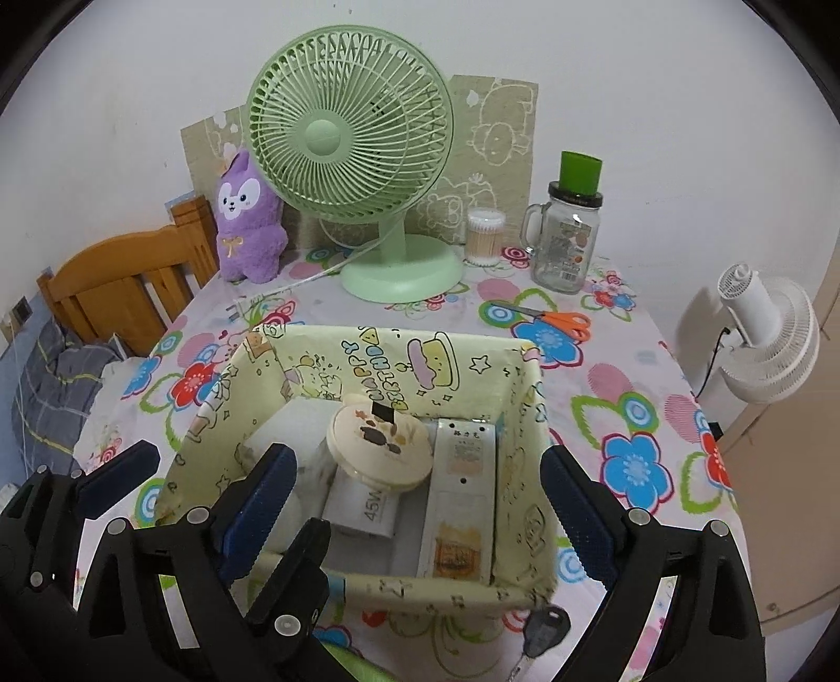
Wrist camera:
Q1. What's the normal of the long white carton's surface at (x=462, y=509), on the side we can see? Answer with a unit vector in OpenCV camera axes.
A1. x=0.00, y=-0.75, z=-0.66

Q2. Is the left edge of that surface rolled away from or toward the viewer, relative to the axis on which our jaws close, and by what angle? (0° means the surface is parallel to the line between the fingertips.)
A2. away by 1 deg

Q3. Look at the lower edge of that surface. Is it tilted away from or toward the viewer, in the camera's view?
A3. toward

